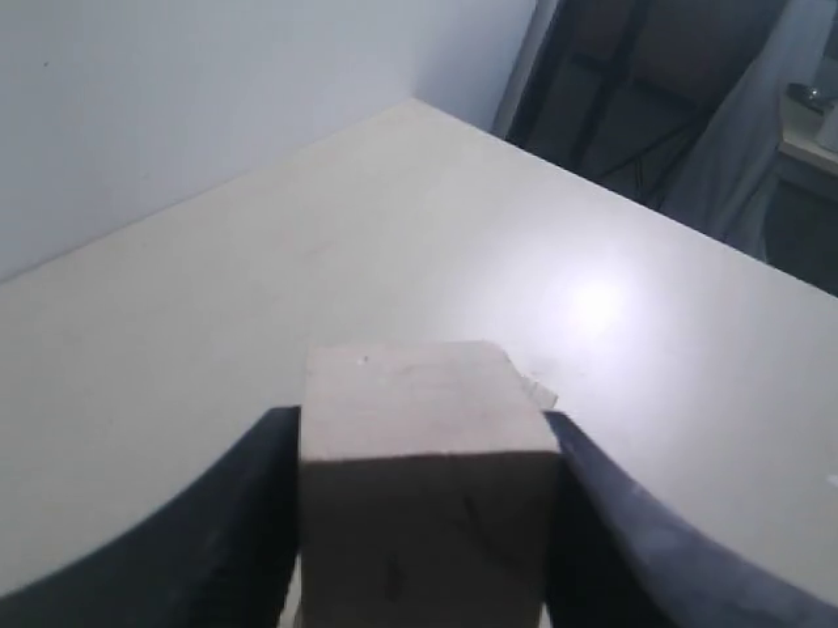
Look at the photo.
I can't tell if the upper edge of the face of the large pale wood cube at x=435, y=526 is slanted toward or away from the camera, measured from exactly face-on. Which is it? toward
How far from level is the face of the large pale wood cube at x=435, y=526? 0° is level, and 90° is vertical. 72°
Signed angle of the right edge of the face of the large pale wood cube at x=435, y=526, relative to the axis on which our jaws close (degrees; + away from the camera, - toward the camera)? 7
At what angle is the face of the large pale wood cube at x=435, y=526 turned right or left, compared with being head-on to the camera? 10° right
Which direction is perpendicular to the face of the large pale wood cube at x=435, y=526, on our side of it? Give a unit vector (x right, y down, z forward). x=0.12, y=0.39, z=-0.91
